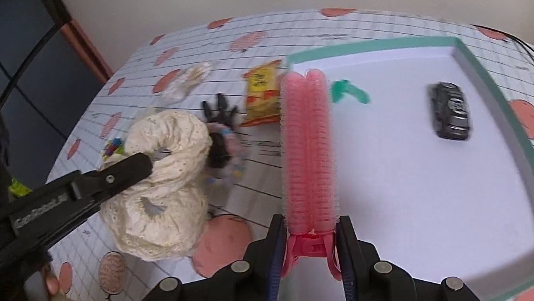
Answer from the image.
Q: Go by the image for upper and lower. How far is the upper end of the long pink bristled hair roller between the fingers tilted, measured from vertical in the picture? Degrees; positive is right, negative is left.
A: -3
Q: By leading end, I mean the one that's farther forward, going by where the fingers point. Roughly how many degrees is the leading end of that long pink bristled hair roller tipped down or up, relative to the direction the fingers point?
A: 69° up
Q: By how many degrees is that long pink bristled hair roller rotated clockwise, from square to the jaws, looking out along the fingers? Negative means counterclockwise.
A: -3
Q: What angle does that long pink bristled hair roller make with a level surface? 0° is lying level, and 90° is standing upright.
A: 25°
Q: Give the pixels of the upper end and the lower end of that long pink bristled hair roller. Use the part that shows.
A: (303, 69) and (314, 274)
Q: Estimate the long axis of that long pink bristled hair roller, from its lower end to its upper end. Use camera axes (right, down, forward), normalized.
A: x=-0.03, y=-0.99, z=0.15
